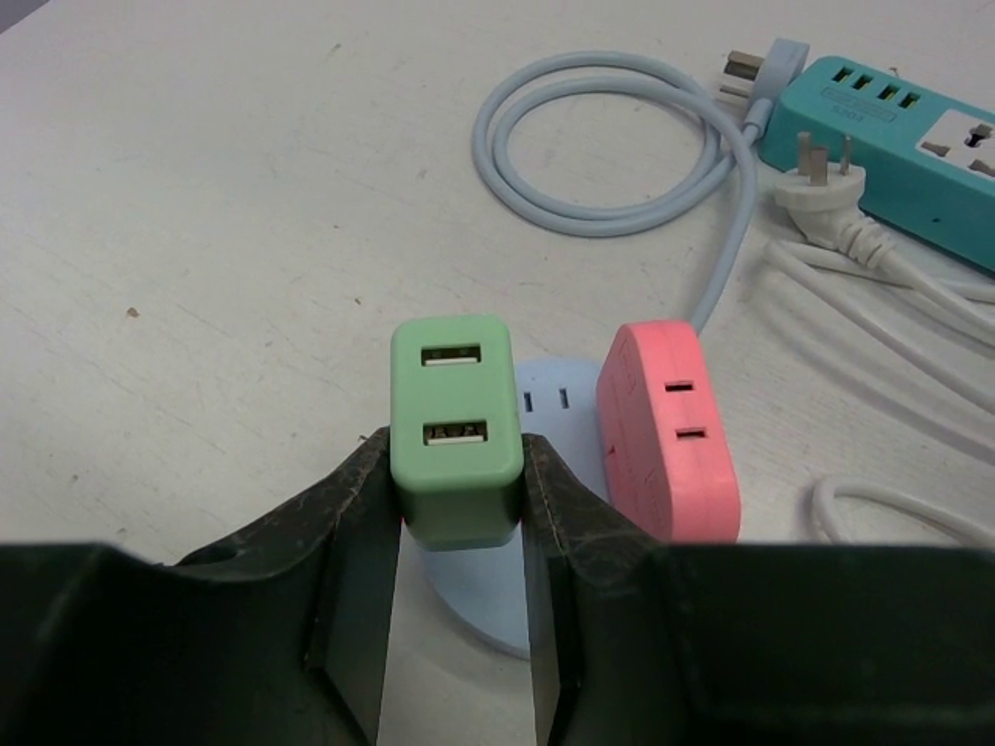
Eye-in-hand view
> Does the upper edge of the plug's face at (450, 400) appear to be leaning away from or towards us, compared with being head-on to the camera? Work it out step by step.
Normal (right, down, forward): [0.01, -0.50, -0.87]
Result: Away
